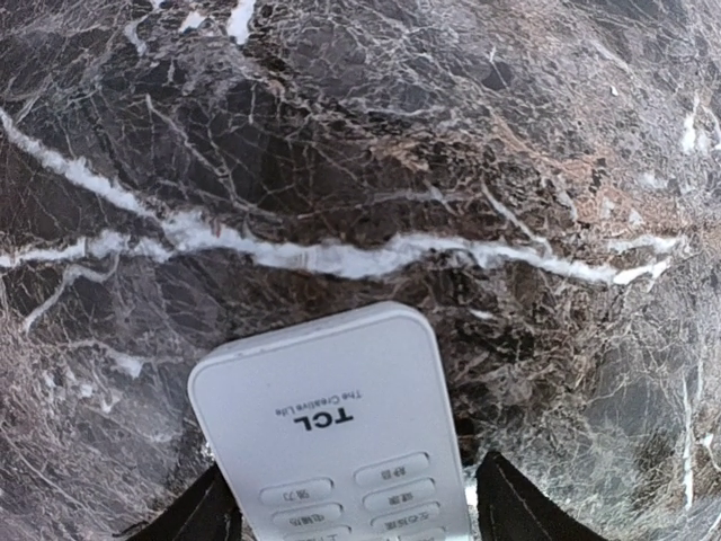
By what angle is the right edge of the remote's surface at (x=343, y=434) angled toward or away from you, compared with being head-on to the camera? 3 deg away from me
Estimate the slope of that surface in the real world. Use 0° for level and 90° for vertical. 1 deg
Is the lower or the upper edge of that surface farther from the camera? the lower edge
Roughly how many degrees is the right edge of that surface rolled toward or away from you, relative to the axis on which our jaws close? 5 deg away from me
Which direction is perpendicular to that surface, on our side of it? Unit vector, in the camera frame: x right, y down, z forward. x=0.09, y=0.07, z=-0.99
